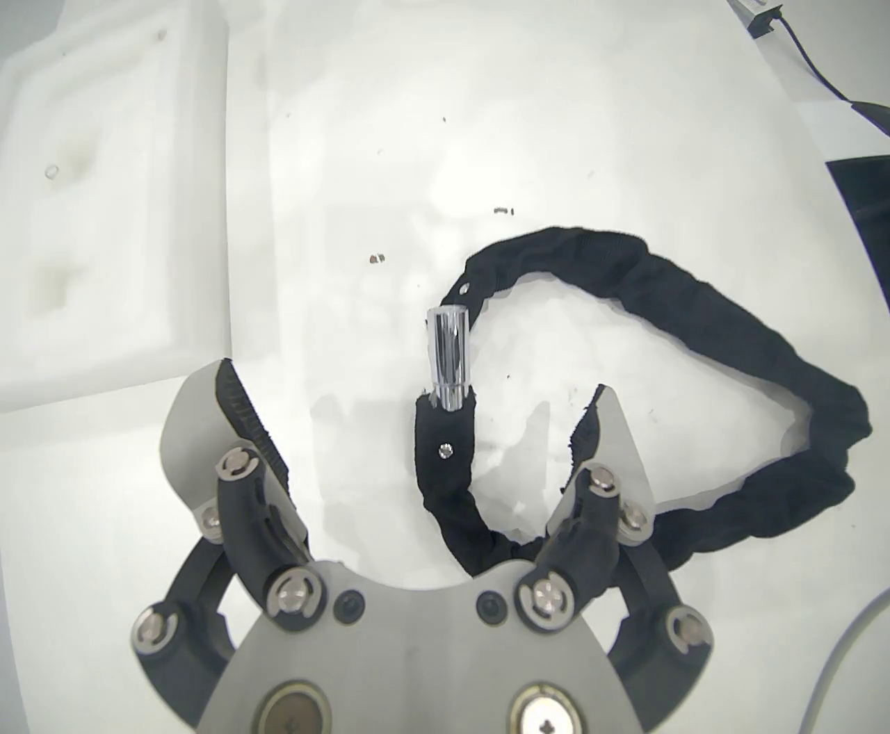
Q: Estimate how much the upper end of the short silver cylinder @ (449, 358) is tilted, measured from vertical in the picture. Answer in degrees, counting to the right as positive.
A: -1
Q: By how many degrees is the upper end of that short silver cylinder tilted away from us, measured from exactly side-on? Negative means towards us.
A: -10
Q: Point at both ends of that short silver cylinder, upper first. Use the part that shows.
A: (448, 304) and (450, 411)
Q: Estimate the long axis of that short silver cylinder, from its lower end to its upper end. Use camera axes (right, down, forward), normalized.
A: x=-0.02, y=-0.98, z=-0.19
